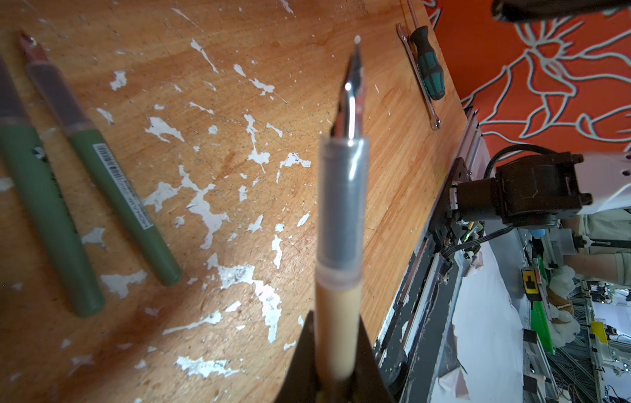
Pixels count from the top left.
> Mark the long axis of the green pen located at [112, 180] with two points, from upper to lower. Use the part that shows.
[24, 32] and [173, 284]
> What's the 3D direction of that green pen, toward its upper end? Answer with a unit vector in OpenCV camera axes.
(-0.43, -0.89, -0.17)
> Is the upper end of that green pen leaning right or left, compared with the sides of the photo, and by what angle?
left by 31 degrees
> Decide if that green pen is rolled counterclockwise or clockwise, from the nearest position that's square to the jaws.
counterclockwise
